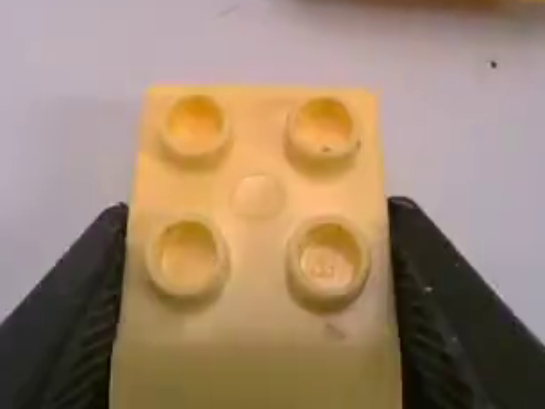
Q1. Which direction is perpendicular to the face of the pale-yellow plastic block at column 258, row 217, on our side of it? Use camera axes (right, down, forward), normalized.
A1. (0.01, -0.27, -0.96)

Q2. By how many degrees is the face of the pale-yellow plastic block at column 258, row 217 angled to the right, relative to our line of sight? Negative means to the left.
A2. 0

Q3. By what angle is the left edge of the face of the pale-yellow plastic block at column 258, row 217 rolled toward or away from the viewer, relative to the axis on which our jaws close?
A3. 0 deg

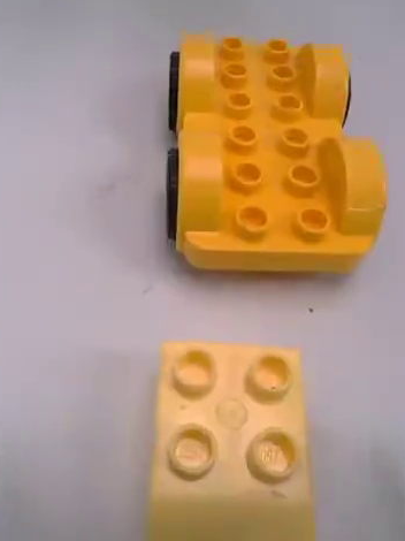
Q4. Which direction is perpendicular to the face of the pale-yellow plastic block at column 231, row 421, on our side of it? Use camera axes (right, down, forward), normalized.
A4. (0.08, -0.47, -0.88)

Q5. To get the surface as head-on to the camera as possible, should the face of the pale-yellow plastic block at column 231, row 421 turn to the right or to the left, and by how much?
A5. Turn it 8 deg left

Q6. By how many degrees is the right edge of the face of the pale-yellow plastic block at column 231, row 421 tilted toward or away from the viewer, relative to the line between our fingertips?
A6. 4 deg away

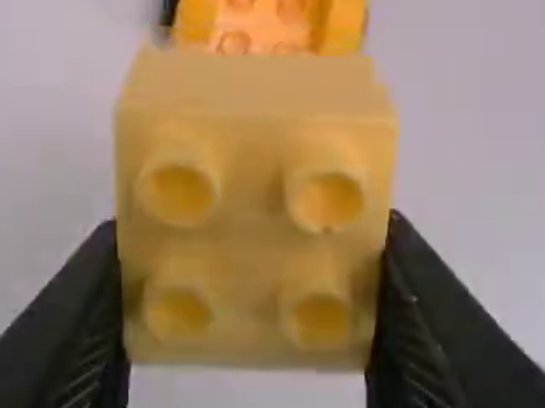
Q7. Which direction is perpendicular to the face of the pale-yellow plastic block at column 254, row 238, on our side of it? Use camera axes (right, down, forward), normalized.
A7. (0.06, 0.49, -0.87)

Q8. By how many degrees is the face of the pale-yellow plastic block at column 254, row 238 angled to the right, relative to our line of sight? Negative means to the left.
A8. 2

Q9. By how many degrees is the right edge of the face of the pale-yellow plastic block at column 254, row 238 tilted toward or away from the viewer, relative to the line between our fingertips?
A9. 2 deg away

